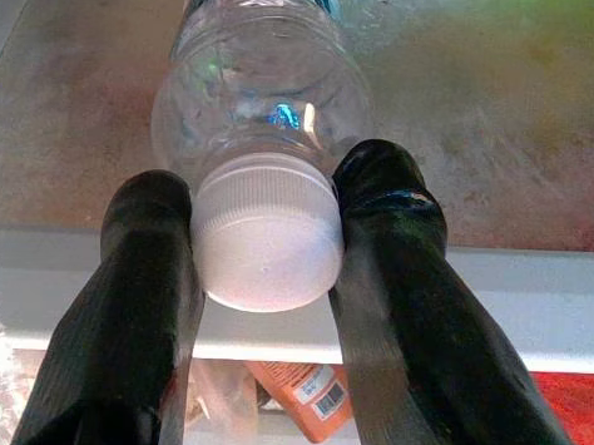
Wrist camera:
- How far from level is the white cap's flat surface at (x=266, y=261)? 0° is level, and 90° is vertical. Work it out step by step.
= Normal (right, down, forward): x=0.01, y=0.42, z=-0.91
Up: x=0.16, y=-0.56, z=-0.81
Result: 60°
